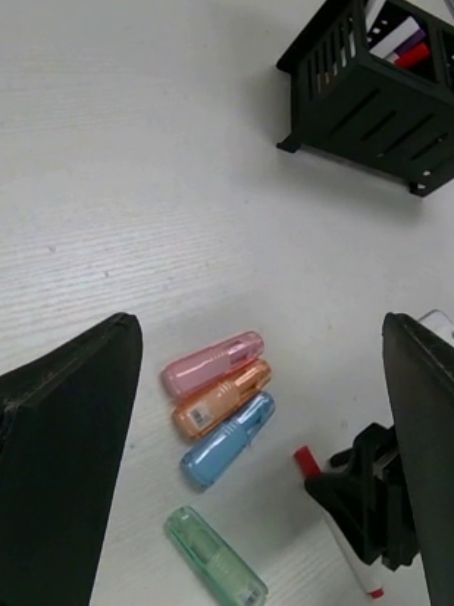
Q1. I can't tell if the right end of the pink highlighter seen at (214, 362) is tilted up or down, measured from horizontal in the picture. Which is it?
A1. up

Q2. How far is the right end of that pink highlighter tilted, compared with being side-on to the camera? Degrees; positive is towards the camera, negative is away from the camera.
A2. -30

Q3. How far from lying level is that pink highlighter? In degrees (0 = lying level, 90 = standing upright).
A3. 2 deg

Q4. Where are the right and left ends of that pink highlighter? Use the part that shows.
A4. (262, 338) and (164, 386)

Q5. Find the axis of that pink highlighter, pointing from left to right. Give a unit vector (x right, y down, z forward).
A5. x=0.78, y=-0.32, z=0.54

